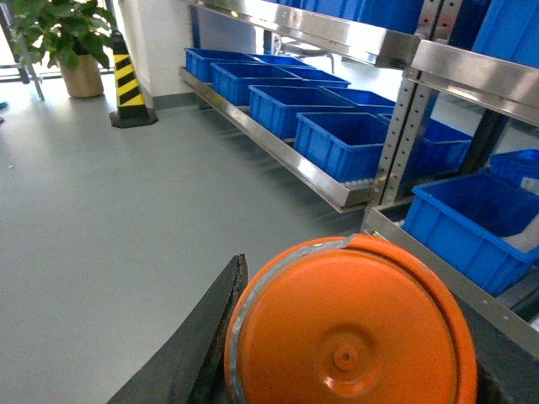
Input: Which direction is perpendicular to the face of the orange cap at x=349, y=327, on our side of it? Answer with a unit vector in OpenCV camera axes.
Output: (-0.09, -0.08, -0.99)
